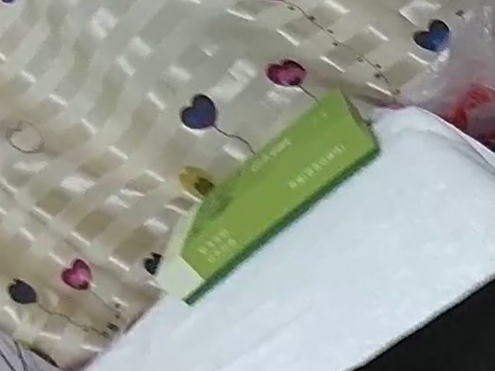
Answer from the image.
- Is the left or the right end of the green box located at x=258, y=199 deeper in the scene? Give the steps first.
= Ends: right x=360, y=115; left x=162, y=289
Axis, left to right (right, down, forward): x=0.74, y=-0.65, z=-0.19
Result: the left end
